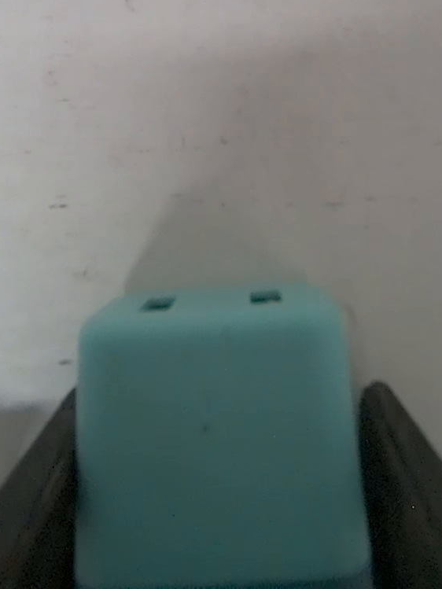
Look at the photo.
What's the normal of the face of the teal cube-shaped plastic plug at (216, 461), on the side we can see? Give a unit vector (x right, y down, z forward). x=-0.02, y=0.13, z=-0.99
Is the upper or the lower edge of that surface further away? the lower edge
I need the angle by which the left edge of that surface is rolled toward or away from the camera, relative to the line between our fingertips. 1 degree away from the camera
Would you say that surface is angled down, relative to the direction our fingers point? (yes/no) no
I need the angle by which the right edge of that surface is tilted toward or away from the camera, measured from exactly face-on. 2 degrees toward the camera
